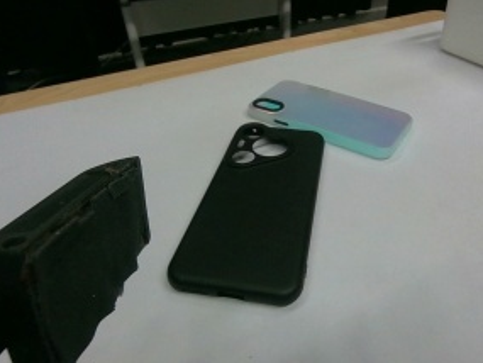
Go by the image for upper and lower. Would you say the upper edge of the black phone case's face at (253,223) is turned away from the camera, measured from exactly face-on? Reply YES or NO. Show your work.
Normal (right, down, forward): x=-0.07, y=-0.76, z=-0.65
Result: YES
